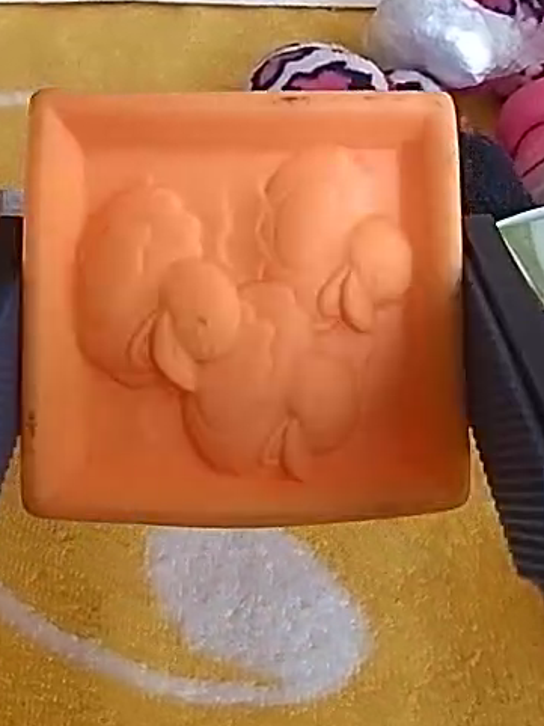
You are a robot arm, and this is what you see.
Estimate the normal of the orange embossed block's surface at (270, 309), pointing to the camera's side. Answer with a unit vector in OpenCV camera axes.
x=0.04, y=0.14, z=-0.99
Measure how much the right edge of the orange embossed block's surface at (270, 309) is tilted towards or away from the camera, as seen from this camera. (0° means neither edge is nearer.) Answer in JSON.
{"direction": "away", "degrees": 2}
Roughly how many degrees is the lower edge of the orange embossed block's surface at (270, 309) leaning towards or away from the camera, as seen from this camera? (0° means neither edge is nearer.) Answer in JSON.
{"direction": "away", "degrees": 5}
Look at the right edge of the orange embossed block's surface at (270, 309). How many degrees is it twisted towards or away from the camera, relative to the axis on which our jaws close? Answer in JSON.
{"direction": "none", "degrees": 0}
